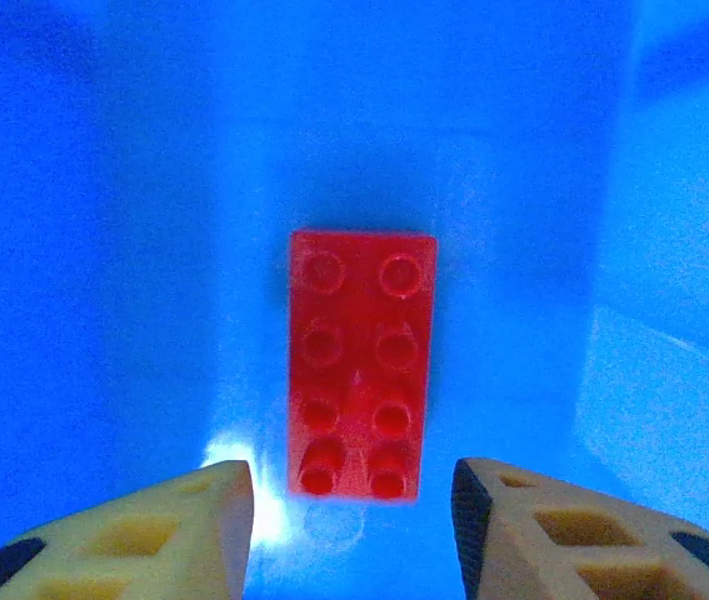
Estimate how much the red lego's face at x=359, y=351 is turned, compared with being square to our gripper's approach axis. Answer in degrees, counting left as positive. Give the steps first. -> Normal (right, down, forward): x=-0.05, y=0.20, z=-0.98
Fingers: x=-0.01, y=-0.44, z=0.90
Result: 3
